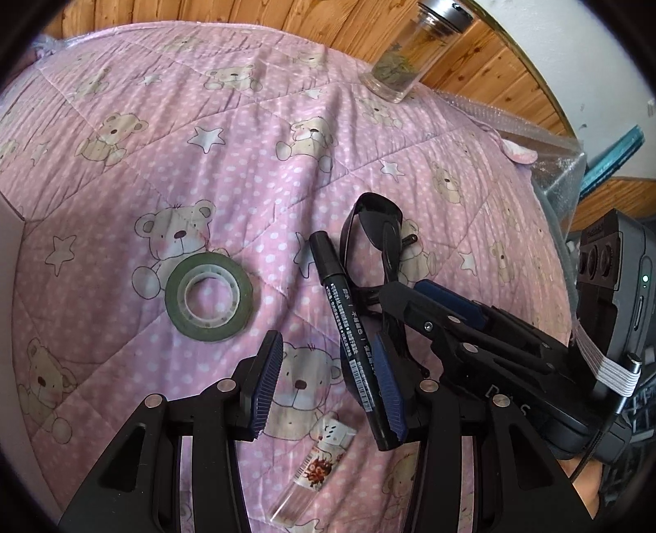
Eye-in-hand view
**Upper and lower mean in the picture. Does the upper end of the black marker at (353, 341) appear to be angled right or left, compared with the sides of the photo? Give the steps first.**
Ends: upper (318, 231); lower (387, 450)
Result: left

